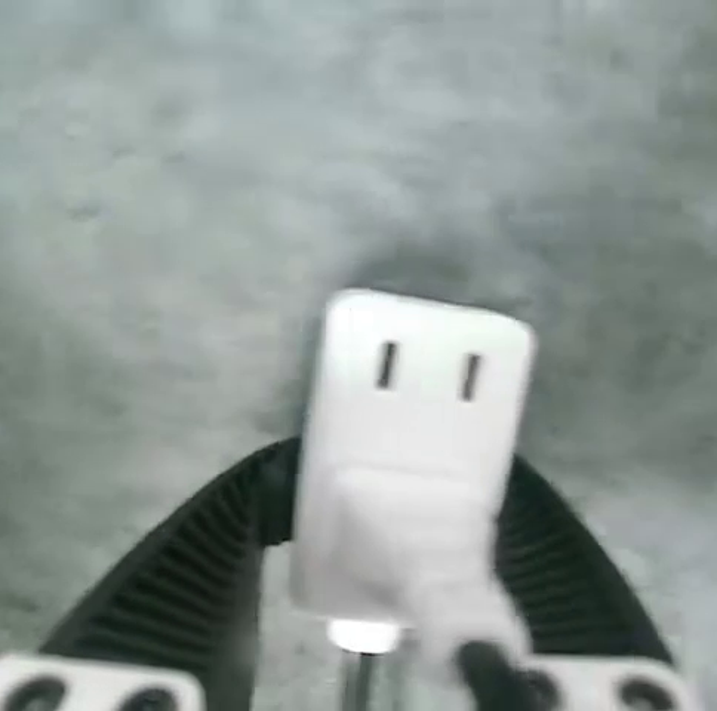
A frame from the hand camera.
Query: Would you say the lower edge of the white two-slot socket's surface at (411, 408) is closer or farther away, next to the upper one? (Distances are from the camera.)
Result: Farther away.
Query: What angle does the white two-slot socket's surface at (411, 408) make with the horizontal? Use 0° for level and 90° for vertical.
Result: 13 degrees.
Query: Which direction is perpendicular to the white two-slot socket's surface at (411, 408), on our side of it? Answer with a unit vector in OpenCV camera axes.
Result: x=0.01, y=0.16, z=-0.99
